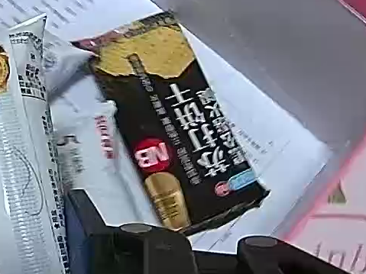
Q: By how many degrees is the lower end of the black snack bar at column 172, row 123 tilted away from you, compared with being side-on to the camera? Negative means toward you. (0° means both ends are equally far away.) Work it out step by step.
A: Ends: lower column 216, row 227; upper column 124, row 20
Axis, upper to lower (right, down, forward): (0.37, 0.82, -0.44)
Result: -29
